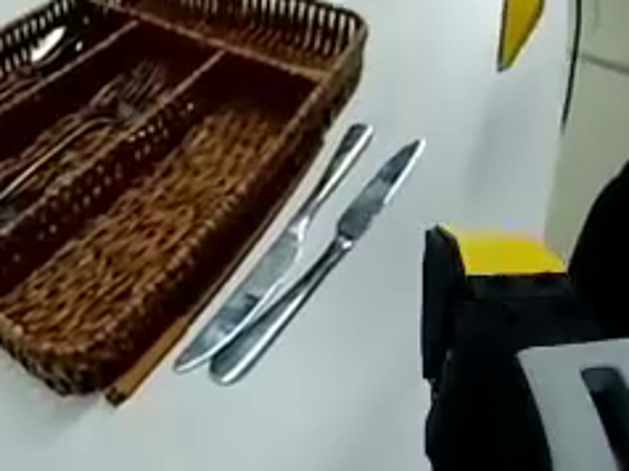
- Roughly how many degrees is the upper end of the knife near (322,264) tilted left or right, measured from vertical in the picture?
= Right by 39 degrees
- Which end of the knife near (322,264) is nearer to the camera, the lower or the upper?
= The lower end
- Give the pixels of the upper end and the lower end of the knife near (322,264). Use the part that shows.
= (415,137) and (215,380)
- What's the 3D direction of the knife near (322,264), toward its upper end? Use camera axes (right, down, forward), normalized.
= x=0.52, y=-0.62, z=0.59
